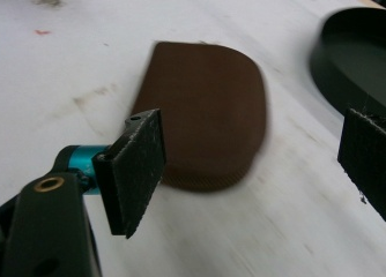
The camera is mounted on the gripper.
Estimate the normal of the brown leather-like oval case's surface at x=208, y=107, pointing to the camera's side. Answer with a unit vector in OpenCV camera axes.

[0.03, -0.57, -0.82]

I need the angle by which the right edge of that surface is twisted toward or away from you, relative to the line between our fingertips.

Away from me by 9°

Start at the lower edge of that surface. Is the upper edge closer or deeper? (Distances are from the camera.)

Deeper

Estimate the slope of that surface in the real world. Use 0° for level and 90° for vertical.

2°

